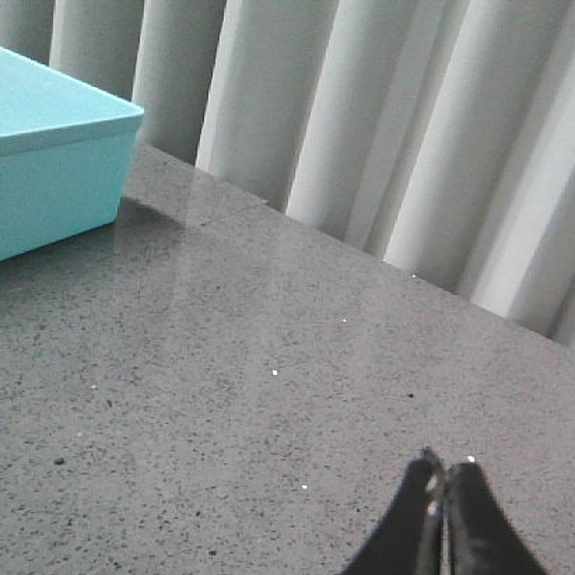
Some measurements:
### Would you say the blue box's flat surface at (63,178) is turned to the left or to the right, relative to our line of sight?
Right

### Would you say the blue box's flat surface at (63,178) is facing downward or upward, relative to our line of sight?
Down

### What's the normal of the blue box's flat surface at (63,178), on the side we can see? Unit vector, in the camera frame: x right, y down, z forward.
(0.85, 0.46, -0.25)

